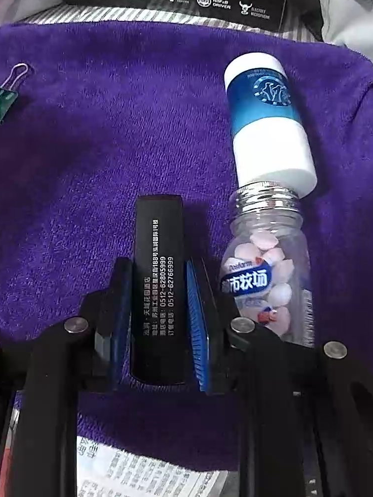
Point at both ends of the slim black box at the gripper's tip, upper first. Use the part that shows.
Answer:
<159, 195> and <157, 385>
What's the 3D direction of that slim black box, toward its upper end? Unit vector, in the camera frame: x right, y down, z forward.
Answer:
(-0.03, -0.95, 0.31)
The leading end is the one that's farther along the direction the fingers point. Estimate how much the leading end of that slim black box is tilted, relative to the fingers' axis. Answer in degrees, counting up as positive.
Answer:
46
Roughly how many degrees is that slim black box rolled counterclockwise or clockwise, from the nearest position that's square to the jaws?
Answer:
clockwise by 1 degree
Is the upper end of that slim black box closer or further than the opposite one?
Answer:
further
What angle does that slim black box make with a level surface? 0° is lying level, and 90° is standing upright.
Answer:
1 degree
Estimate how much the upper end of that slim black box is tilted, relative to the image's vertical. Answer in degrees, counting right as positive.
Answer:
1
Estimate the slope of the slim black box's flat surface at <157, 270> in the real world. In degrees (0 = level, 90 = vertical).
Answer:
6 degrees
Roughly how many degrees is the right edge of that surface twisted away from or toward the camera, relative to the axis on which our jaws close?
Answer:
0 degrees
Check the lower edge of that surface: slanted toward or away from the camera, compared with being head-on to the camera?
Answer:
toward
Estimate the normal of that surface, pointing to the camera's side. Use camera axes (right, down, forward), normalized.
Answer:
(0.08, -0.33, -0.94)
